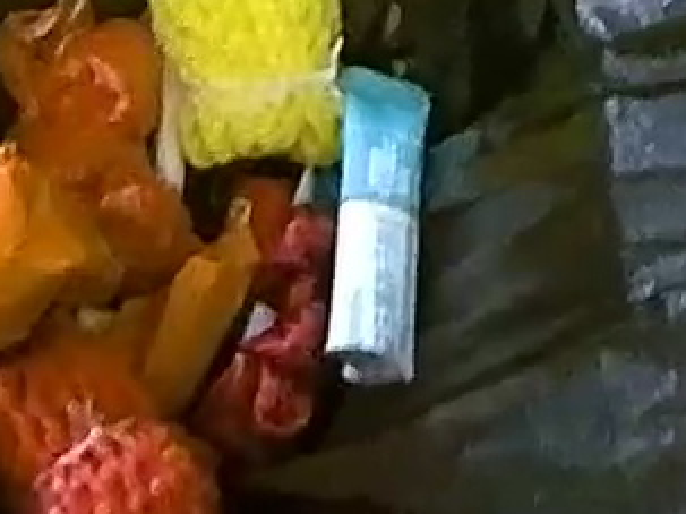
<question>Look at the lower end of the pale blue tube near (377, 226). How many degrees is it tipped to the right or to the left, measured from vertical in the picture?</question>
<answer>3 degrees left</answer>
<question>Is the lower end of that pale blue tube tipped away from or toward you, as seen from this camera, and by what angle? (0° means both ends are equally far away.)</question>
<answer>41 degrees toward</answer>
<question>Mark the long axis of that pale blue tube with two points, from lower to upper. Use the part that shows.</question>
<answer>(368, 384) and (386, 67)</answer>
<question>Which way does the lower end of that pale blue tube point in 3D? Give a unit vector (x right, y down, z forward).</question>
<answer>[-0.06, 0.78, -0.62]</answer>
